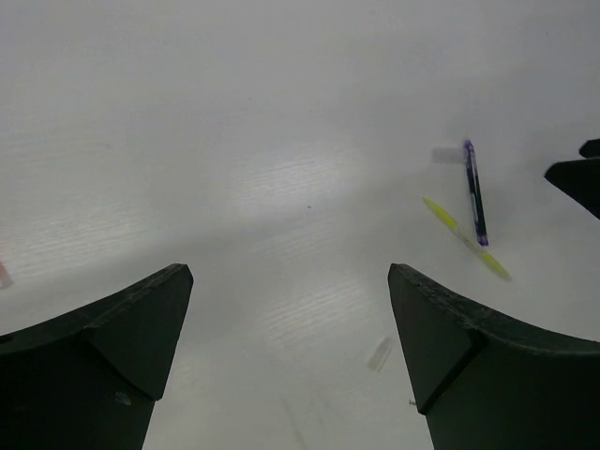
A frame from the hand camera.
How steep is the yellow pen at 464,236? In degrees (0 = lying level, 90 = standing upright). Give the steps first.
Ends: right 508,280; left 423,196
Axis, left to right (right, down, forward): [0.75, 0.61, 0.27]
Up: [0.36, -0.04, -0.93]
Result: 0°
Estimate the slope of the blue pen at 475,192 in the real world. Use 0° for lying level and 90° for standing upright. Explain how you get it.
Ends: lower 483,245; upper 467,139
Axis, upper to lower (right, down, forward): [0.16, 0.99, 0.00]
Up: [0.36, -0.04, -0.93]
Result: 1°
